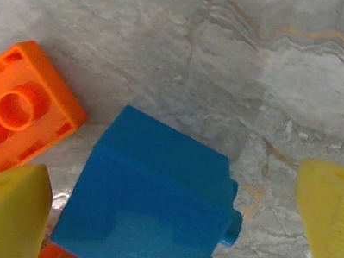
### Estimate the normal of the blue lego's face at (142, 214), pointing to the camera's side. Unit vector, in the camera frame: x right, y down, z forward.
(-0.06, 0.33, -0.94)

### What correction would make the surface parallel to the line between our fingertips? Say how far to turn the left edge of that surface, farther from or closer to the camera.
turn it 4° closer to the camera

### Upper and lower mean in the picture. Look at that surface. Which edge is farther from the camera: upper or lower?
the lower edge

